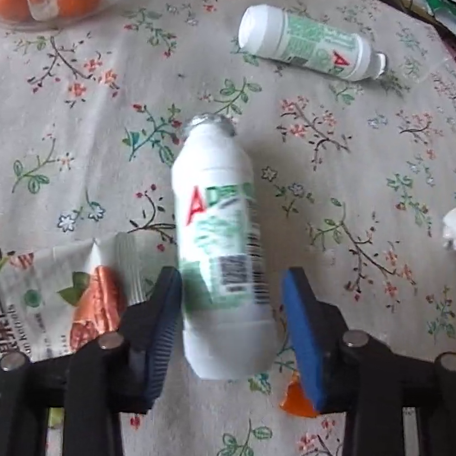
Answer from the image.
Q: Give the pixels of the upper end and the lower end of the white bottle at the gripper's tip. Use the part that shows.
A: (207, 114) and (232, 379)
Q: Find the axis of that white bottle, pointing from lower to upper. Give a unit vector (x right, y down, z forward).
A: (-0.10, -0.95, 0.28)
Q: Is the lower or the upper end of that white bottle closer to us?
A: Lower.
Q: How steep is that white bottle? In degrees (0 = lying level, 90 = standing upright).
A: 0 degrees.
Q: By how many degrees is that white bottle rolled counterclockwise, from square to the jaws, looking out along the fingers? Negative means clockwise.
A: 7
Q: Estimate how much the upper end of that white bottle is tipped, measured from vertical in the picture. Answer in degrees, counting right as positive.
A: -5
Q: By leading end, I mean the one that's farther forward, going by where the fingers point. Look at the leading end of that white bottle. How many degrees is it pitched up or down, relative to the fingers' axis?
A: Up by 52 degrees.
